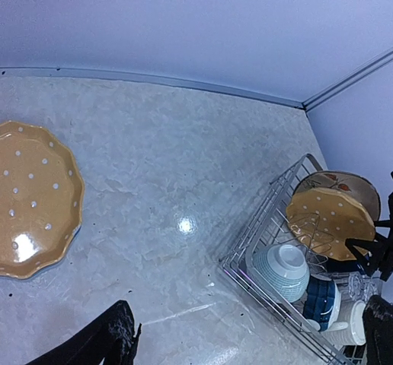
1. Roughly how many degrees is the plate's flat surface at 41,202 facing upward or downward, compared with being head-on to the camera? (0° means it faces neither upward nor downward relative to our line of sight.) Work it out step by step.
Normal (right, down, forward): x=0.52, y=-0.31, z=-0.79
Result: 14 deg up
